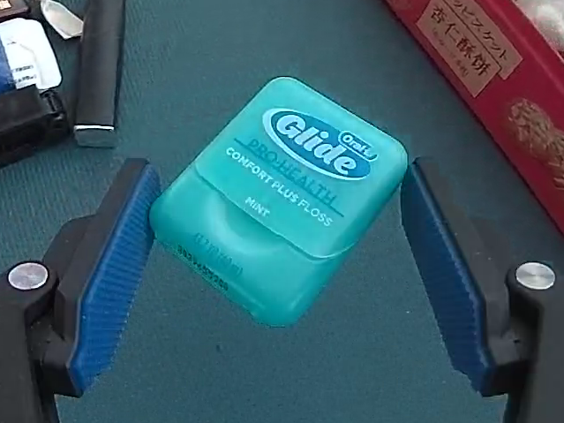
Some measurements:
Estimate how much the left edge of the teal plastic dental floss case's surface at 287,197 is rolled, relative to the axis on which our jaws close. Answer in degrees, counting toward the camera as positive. -1
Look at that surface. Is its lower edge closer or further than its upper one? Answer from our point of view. Closer.
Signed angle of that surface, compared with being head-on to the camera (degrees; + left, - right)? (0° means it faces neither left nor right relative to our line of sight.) -1
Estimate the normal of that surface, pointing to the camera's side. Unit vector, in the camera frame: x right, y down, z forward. (0.01, -0.34, -0.94)
